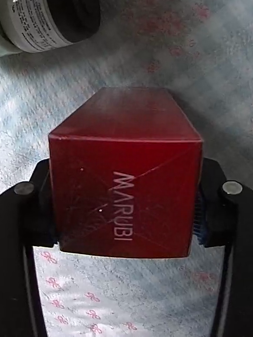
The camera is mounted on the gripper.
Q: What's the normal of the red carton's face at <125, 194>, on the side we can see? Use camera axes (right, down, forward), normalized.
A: (-0.07, 0.40, -0.91)
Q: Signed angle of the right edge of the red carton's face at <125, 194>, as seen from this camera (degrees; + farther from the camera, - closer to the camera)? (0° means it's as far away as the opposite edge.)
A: -5
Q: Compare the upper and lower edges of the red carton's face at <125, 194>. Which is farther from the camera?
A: the lower edge
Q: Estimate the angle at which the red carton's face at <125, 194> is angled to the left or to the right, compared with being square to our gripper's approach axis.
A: to the left by 5 degrees
